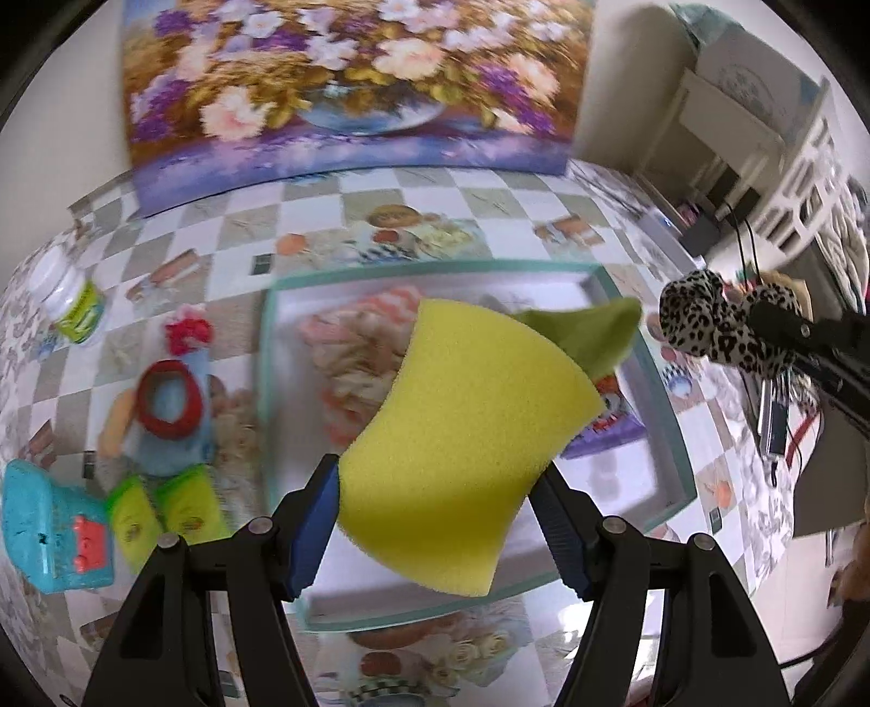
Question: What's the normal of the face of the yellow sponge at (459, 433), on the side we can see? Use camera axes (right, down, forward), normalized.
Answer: x=-0.02, y=-0.29, z=-0.96

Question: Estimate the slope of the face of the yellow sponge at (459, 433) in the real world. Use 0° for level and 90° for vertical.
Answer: 15 degrees.

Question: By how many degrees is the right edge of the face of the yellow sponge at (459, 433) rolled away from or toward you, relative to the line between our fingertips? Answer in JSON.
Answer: {"direction": "toward", "degrees": 2}

